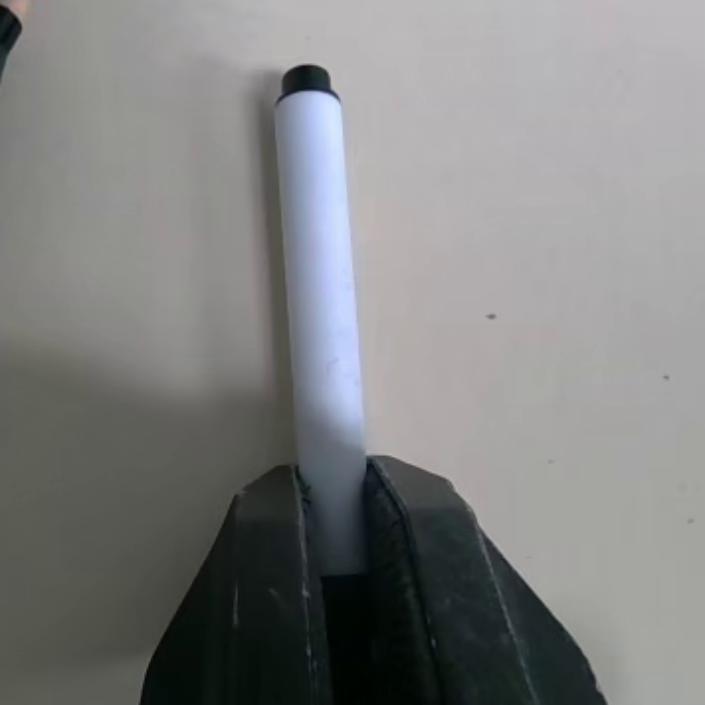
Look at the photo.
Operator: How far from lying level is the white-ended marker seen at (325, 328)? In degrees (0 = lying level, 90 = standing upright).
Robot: 2 degrees
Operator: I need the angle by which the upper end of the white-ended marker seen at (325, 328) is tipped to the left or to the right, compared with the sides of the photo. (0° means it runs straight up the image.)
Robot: to the left by 4 degrees
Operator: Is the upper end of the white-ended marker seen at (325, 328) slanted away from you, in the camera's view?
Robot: yep
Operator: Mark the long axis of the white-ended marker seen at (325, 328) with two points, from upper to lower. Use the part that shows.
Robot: (306, 65) and (342, 575)
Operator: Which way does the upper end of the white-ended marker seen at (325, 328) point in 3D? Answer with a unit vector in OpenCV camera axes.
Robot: [-0.08, -0.96, 0.27]
